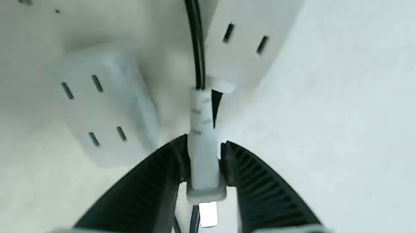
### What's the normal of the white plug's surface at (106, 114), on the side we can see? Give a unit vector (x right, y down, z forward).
x=0.02, y=0.51, z=-0.86

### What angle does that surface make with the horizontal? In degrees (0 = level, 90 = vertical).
4 deg

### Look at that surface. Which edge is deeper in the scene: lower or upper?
lower

